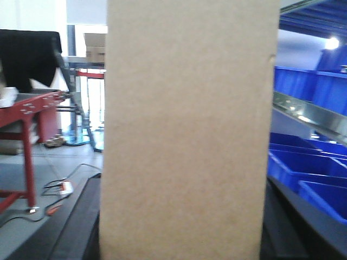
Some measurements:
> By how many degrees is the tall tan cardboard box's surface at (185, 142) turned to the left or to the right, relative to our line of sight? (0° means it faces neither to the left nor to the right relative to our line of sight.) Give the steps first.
Normal (right, down, forward): [0.04, 0.16, -0.99]
Result: to the right by 5°
